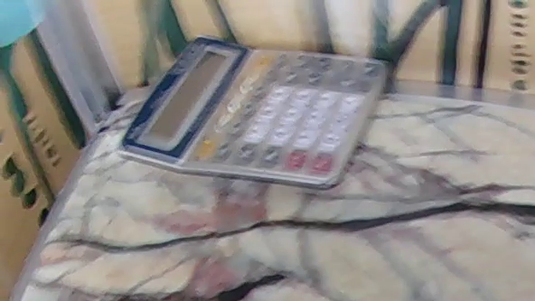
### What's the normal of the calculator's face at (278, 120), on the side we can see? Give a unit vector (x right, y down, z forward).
(-0.12, -0.67, -0.73)

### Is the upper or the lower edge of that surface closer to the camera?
Lower.

